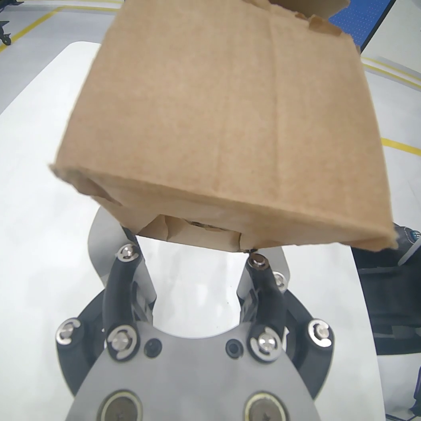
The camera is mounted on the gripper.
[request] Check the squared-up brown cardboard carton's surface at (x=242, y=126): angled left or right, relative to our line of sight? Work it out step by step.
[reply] Normal (right, down, forward): [0.17, -0.24, -0.96]
Result: right
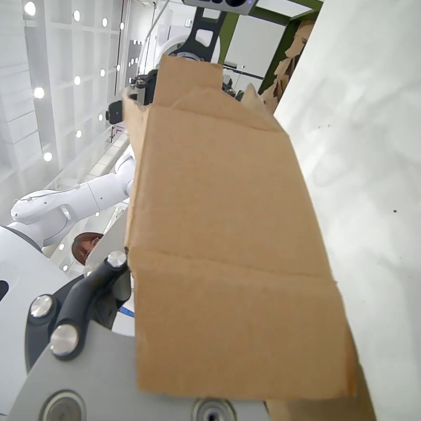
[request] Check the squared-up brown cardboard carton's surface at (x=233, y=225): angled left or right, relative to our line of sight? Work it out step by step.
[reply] Normal (right, down, forward): [0.28, -0.47, -0.84]
Result: right
